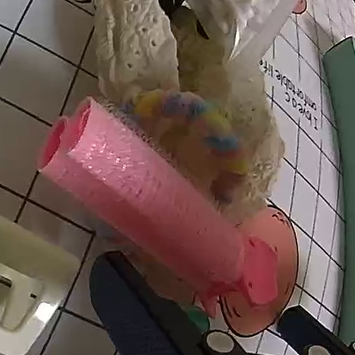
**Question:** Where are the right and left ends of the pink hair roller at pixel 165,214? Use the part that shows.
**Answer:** 271,302 and 51,130

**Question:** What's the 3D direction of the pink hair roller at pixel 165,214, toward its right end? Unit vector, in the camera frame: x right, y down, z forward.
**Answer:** [0.64, 0.51, 0.57]

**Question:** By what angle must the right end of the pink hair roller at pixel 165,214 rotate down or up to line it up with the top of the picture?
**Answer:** turn it up by 38 degrees

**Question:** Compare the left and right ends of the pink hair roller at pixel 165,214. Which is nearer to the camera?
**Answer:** left

